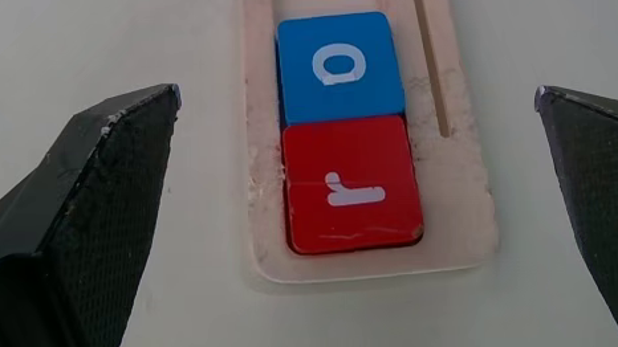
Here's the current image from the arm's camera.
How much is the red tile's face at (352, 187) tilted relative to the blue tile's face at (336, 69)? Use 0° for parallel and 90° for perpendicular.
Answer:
4°
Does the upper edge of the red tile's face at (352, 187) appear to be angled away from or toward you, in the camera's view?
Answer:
away
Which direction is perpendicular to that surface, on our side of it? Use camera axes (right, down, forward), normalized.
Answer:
(0.01, -0.20, -0.98)
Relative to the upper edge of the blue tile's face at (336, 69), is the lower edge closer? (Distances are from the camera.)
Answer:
yes
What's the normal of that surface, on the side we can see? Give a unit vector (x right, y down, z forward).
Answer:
(-0.02, -0.26, -0.97)
